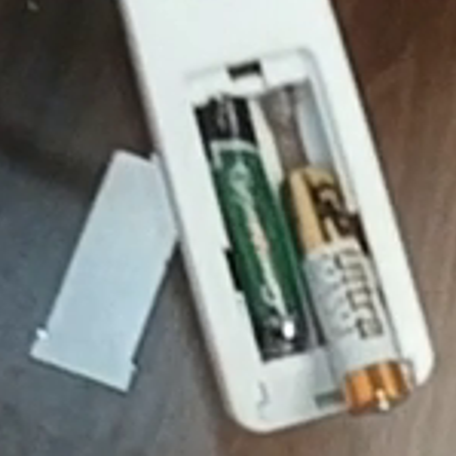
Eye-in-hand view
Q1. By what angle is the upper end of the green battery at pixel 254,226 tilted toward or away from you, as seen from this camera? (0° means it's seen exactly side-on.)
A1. away from me by 6 degrees

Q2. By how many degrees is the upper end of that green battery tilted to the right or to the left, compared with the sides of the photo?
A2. to the left by 17 degrees

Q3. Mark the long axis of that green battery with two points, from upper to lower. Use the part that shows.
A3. 216,99 and 292,353

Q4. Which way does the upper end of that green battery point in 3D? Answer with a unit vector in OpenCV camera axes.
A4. [-0.28, -0.95, 0.10]

